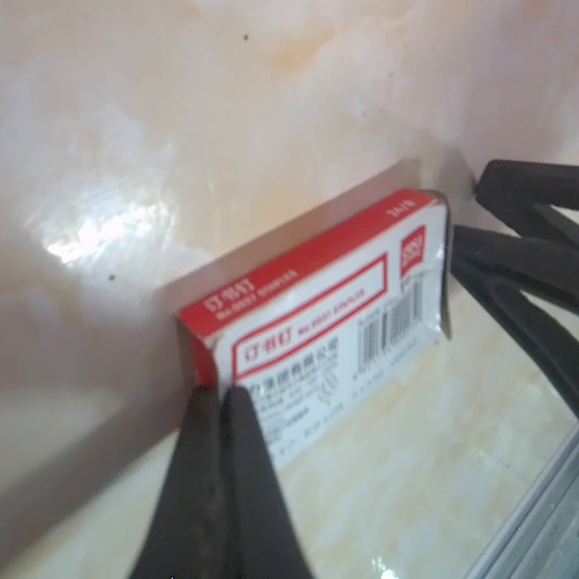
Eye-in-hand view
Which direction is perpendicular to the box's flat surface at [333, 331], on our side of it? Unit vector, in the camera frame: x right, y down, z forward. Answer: x=0.66, y=0.38, z=-0.64
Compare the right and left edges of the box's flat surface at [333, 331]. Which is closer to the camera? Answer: left
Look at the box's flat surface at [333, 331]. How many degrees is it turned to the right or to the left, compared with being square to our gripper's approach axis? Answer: 34° right
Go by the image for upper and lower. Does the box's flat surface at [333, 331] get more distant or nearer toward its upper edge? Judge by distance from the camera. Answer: nearer
